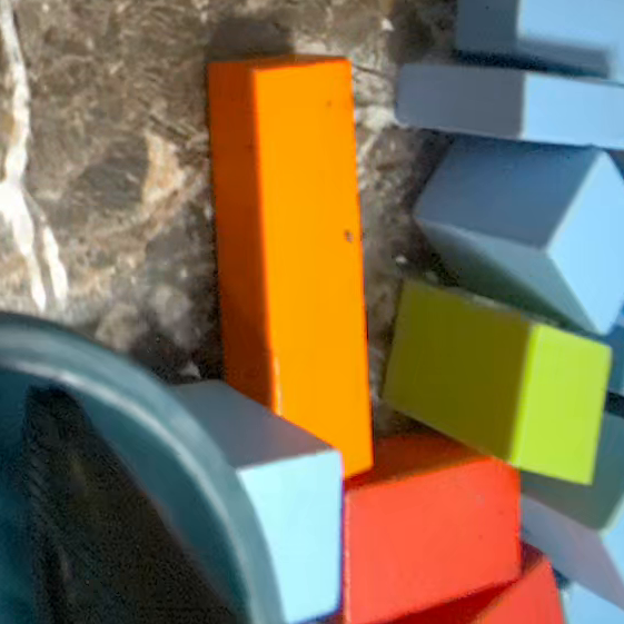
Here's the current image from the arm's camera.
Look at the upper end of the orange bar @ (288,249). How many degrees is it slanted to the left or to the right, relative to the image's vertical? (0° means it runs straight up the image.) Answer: 6 degrees to the left.
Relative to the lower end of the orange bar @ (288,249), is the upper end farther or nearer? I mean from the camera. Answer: Nearer.
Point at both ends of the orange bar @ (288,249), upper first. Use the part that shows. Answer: (270,57) and (309,468)
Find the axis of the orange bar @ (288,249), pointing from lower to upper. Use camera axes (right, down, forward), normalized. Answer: (0.00, -0.94, -0.35)
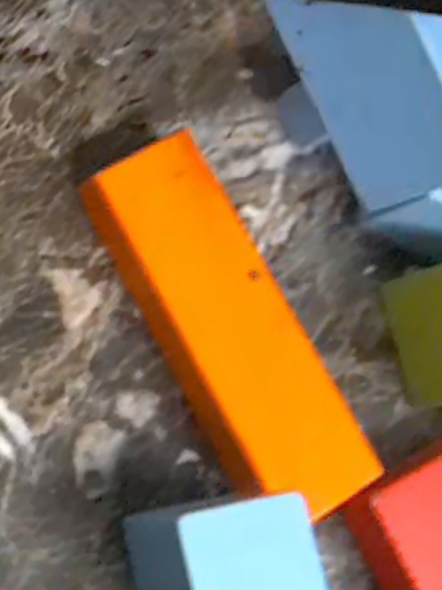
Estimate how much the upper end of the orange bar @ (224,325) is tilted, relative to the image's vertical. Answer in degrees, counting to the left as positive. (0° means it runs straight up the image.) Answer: 29
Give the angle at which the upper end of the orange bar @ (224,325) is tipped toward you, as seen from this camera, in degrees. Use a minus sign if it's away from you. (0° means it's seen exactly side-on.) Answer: 3
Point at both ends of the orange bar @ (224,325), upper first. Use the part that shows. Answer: (131,153) and (328,514)
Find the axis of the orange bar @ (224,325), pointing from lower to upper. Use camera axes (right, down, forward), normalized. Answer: (-0.48, -0.88, -0.03)
